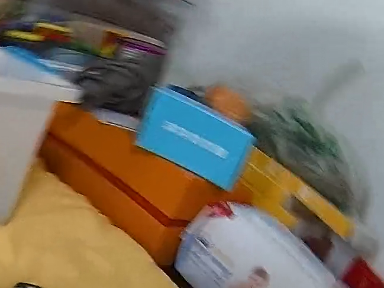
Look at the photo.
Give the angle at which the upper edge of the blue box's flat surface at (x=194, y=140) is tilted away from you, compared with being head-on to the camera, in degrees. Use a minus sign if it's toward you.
-4

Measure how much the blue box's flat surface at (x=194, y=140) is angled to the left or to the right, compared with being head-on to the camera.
1° to the right

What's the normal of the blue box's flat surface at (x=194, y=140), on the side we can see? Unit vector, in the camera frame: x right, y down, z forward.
(0.01, 0.08, -1.00)

